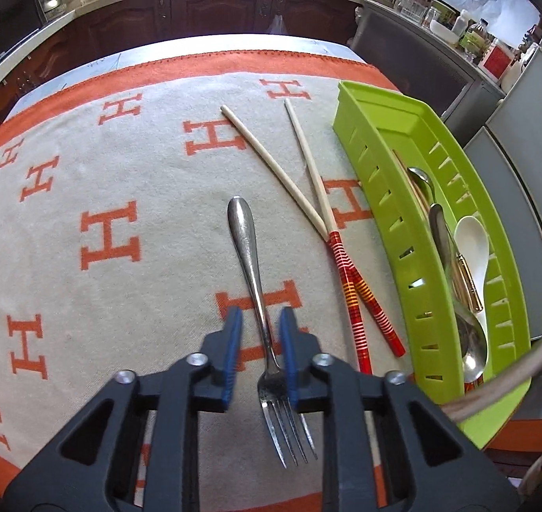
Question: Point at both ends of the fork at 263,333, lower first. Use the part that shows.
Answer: 290,467 and 238,195

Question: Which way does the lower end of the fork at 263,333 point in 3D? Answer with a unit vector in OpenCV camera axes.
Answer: (0.20, 0.93, -0.30)

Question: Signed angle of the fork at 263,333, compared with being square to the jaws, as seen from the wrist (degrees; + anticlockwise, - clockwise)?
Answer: 13

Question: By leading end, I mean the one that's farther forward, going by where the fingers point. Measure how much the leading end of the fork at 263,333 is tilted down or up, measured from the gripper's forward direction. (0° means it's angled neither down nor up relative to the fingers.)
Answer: up by 54 degrees

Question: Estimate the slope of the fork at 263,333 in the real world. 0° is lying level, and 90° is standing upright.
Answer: 1 degree

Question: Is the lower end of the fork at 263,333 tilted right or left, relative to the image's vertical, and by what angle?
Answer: right by 11 degrees

